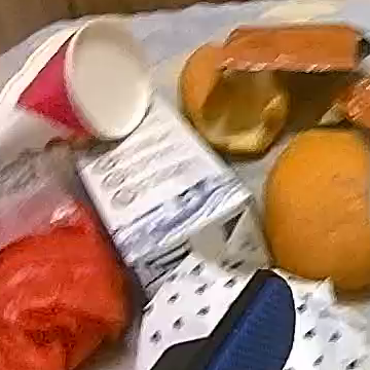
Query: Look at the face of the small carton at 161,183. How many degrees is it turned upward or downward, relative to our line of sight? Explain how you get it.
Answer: Normal (right, down, forward): x=-0.27, y=-0.77, z=-0.59
Result: 53° upward
